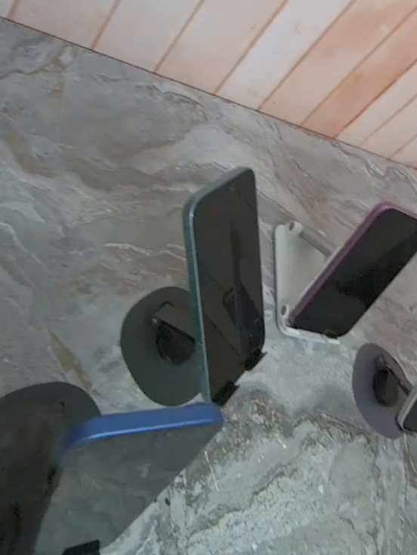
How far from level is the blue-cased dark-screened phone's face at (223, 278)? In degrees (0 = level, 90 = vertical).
41 degrees.
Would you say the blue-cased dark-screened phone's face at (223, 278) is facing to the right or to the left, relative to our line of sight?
To the right.
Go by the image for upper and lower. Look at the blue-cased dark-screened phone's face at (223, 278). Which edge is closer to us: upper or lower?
The upper edge.
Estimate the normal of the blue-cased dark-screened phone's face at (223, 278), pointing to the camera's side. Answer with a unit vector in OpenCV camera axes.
(0.77, 0.26, -0.58)
